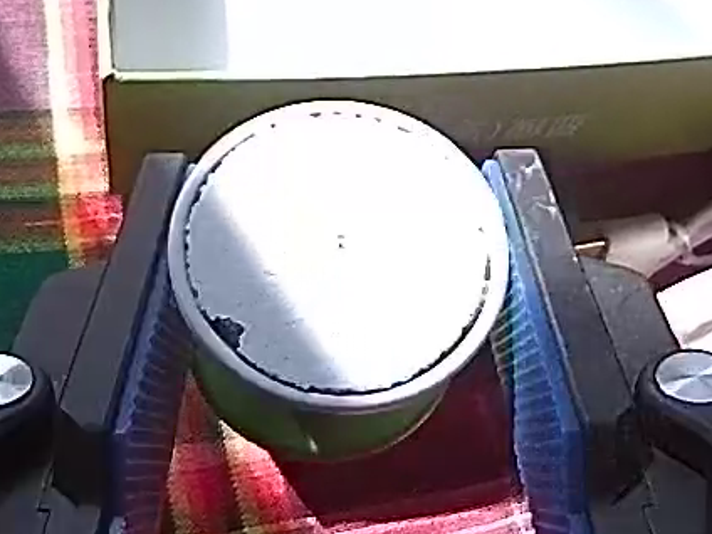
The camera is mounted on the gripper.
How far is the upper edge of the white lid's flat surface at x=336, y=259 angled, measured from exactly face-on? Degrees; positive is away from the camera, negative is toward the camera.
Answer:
23
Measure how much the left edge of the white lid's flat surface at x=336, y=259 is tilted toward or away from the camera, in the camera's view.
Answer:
7 deg toward
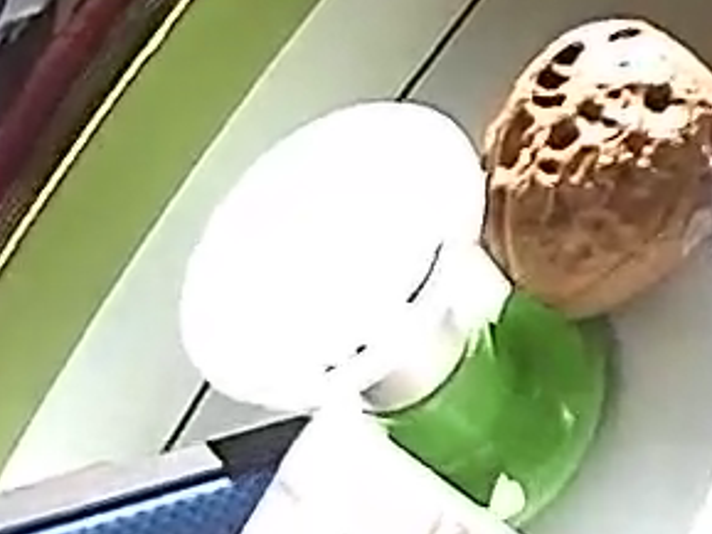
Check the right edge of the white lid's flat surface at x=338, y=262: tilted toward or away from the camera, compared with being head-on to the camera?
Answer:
toward
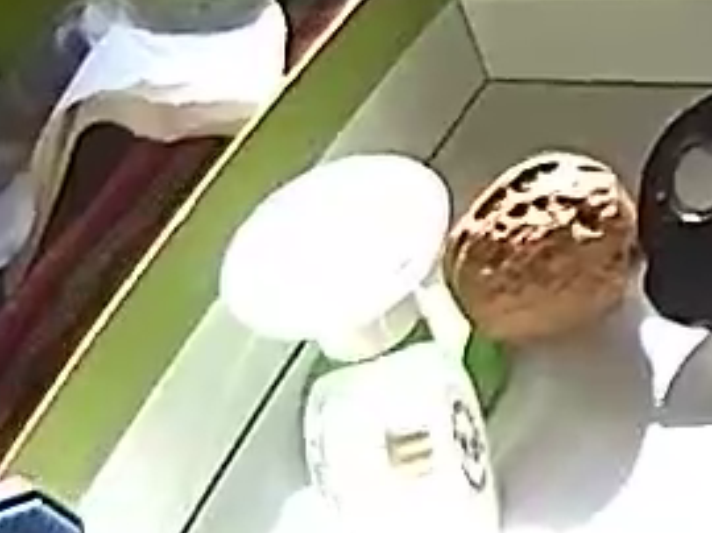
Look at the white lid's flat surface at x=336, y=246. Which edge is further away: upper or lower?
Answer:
upper
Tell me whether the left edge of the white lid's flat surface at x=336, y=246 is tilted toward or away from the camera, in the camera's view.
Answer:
away
